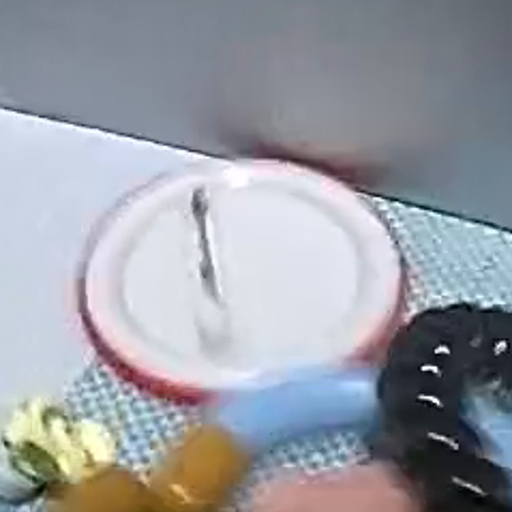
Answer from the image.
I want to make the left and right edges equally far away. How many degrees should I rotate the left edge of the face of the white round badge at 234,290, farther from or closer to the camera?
turn it closer to the camera by 6°
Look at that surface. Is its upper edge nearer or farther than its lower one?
farther
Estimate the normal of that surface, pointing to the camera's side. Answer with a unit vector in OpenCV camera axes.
x=-0.07, y=-0.72, z=-0.69
